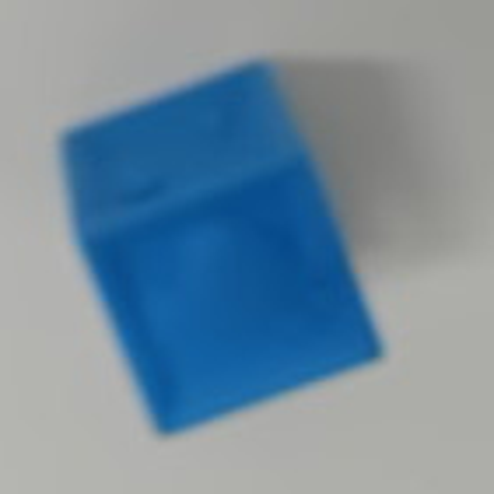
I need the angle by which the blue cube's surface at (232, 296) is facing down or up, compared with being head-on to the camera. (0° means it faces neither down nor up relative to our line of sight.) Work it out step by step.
Normal (right, down, forward): x=0.09, y=0.43, z=-0.90
Result: 27 degrees down.
